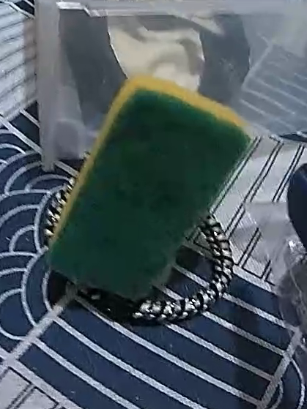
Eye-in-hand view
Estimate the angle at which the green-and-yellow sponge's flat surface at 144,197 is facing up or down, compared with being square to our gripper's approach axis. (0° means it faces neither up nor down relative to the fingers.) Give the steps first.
Normal (right, down, forward): (0.03, 0.46, -0.89)
Fingers: (-0.05, -0.57, 0.82)
Result: 8 deg up
